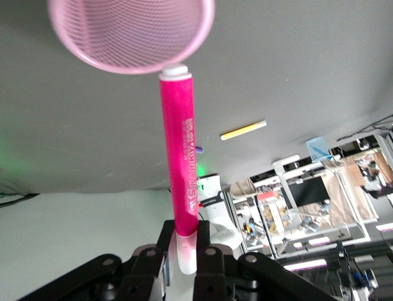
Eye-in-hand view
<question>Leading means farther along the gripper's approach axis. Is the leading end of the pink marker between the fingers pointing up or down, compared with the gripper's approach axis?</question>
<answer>down</answer>
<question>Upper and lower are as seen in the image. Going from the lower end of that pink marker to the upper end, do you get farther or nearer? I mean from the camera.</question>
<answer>nearer</answer>
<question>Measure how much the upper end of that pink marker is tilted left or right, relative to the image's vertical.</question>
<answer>left by 3 degrees</answer>
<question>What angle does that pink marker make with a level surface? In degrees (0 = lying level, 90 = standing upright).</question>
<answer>43 degrees</answer>
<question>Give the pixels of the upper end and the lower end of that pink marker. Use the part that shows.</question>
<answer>(177, 64) and (188, 274)</answer>
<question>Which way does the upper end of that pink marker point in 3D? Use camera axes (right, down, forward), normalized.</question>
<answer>x=-0.02, y=-0.88, z=-0.47</answer>
